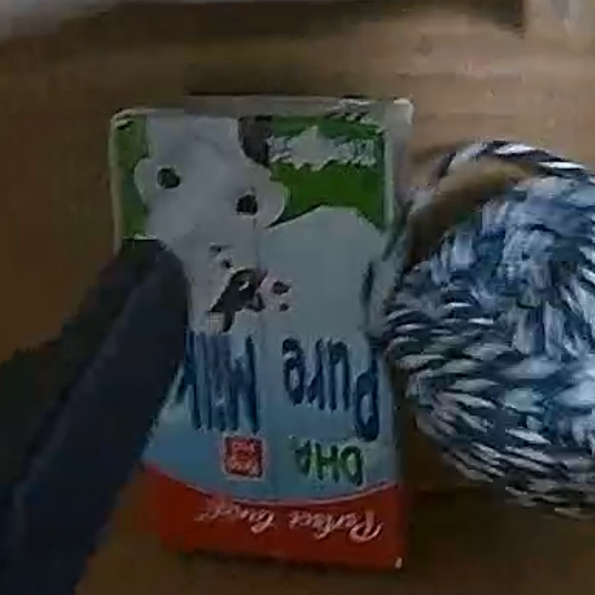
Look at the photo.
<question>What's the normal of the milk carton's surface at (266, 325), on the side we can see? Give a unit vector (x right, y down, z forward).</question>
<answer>[-0.19, 0.34, -0.92]</answer>
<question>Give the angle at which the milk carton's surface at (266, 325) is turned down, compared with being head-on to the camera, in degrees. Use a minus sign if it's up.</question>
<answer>22</answer>
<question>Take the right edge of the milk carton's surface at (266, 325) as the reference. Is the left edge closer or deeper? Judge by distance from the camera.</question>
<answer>Deeper.</answer>
